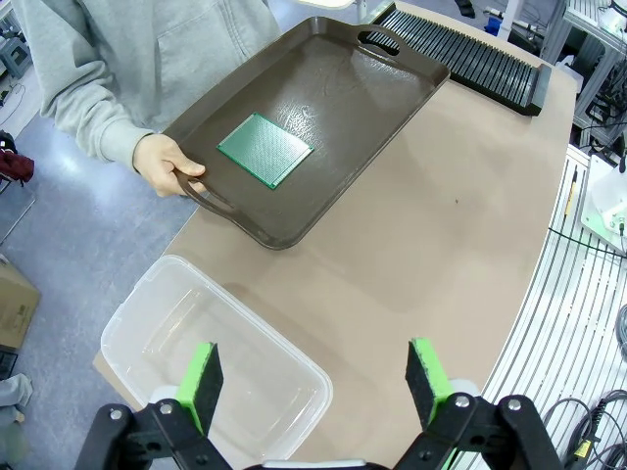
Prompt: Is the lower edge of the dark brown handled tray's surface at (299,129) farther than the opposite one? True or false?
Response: False.

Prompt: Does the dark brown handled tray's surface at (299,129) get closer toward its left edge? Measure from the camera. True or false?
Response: False.

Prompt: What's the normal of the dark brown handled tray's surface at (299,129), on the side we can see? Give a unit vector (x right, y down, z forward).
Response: [-0.13, -0.40, -0.91]

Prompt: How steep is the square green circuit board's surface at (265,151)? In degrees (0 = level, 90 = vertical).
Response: 3 deg.

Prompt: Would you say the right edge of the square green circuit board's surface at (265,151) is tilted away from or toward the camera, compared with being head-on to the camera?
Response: Toward.

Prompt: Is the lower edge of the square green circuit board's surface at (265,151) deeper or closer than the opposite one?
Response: Closer.

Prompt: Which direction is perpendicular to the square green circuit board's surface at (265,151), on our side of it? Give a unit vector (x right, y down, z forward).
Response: [-0.11, -0.41, -0.91]

